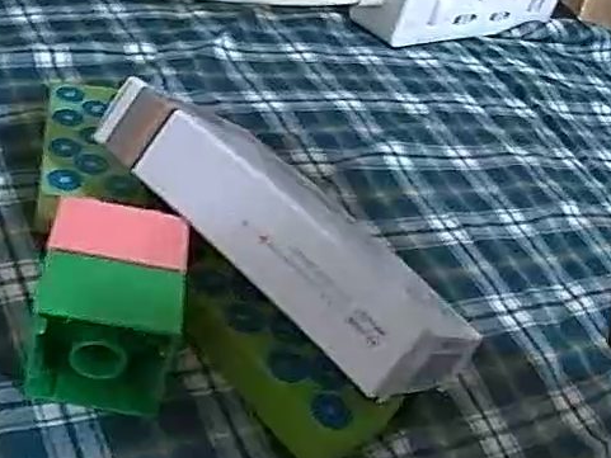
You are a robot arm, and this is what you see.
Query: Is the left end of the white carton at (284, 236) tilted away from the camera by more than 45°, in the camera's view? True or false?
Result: False
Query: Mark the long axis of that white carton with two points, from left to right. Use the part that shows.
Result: (117, 91) and (440, 391)
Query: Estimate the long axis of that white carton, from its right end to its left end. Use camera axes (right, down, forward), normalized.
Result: x=-0.70, y=-0.64, z=0.32
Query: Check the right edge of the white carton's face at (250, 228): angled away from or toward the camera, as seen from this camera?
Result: Toward the camera
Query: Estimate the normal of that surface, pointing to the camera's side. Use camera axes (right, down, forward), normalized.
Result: x=-0.37, y=-0.16, z=-0.92
